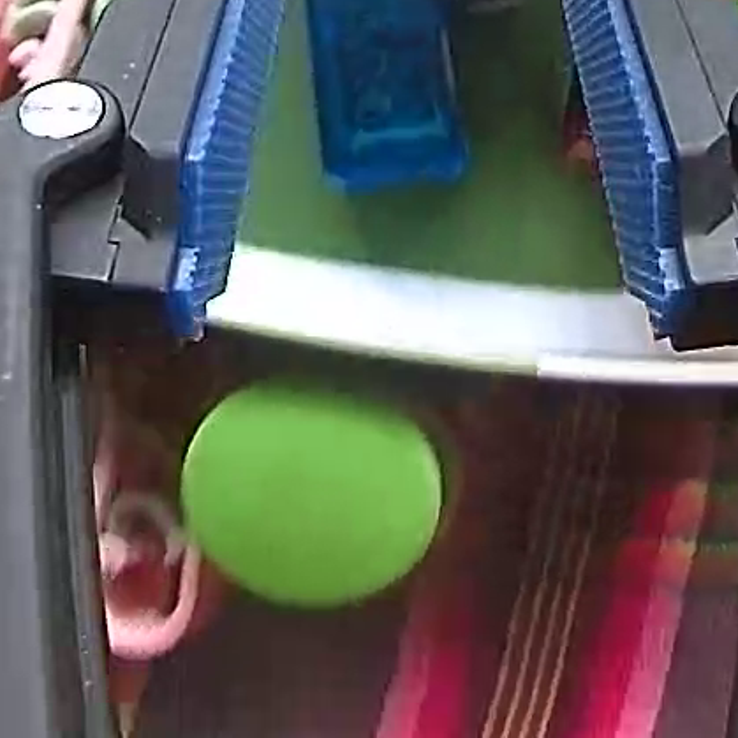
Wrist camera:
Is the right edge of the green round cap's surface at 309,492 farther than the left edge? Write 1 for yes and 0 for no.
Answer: 0
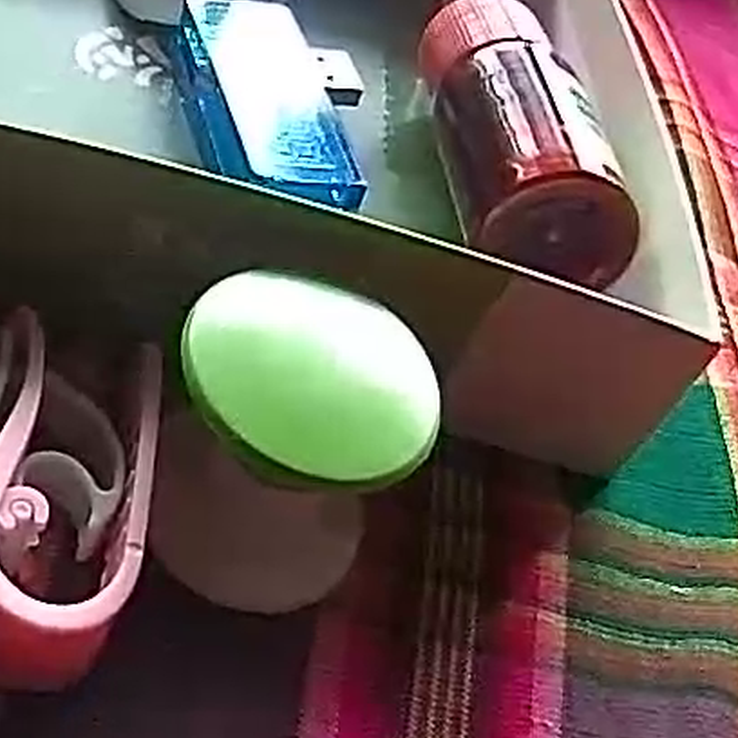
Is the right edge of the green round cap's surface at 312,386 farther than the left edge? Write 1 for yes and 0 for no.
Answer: 1
